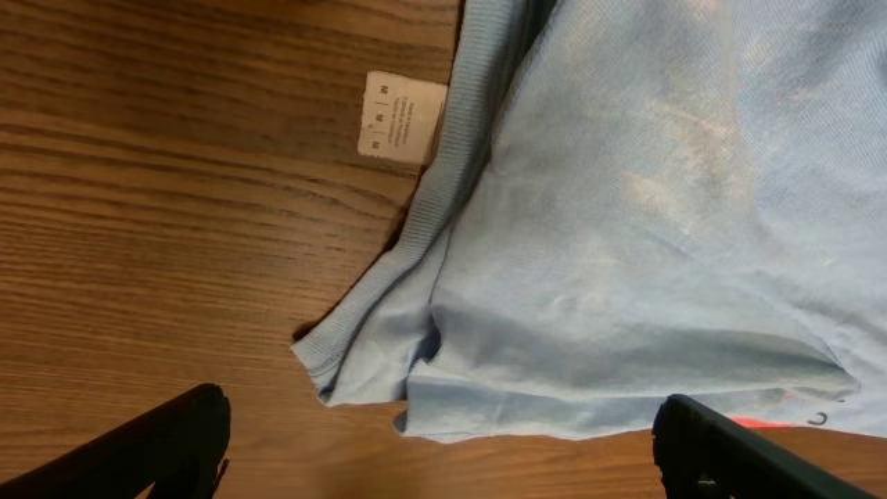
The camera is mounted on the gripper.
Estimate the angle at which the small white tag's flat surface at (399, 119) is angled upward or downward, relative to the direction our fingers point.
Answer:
11 degrees downward
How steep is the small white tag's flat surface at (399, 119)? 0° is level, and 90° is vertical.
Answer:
0 degrees
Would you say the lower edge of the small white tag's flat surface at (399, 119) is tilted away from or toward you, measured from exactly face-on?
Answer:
away from me
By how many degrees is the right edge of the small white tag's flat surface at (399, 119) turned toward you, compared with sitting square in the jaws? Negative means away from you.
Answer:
-5
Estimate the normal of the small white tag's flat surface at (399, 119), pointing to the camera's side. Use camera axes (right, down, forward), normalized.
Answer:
[0.07, 0.59, -0.80]
